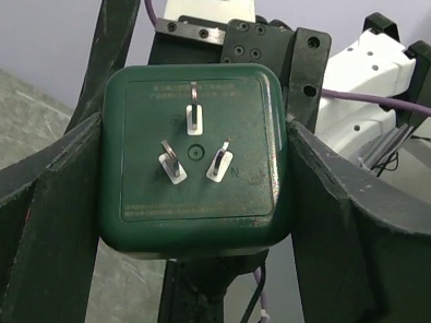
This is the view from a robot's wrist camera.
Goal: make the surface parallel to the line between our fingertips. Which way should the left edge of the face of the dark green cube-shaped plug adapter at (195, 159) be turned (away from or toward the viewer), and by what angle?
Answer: Turn it away from the viewer by 2°
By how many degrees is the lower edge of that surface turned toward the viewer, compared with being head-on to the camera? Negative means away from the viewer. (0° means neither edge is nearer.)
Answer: 10
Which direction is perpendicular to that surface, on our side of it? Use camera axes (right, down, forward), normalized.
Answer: [0.02, -0.17, -0.98]
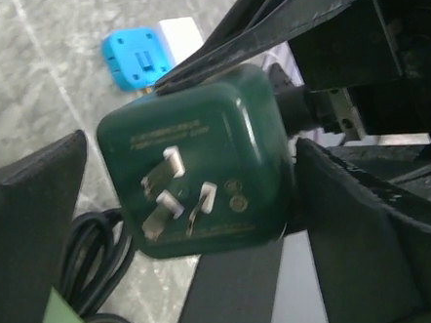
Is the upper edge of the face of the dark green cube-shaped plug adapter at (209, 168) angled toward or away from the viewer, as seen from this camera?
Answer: Toward
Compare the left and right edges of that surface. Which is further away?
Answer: Left
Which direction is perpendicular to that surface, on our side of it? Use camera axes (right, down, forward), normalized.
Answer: [-0.19, 0.33, -0.92]
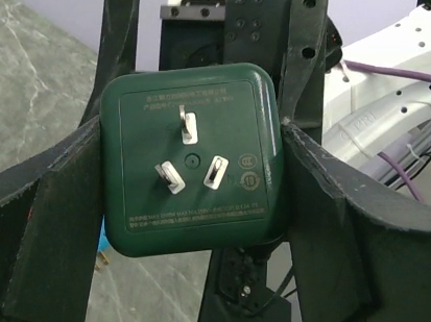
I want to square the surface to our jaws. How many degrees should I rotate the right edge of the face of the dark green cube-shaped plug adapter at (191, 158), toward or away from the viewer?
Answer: 0°
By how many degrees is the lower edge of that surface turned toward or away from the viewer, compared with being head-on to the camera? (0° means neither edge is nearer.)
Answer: Toward by 2°
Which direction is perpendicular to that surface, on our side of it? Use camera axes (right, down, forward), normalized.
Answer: [-0.01, -0.03, -1.00]
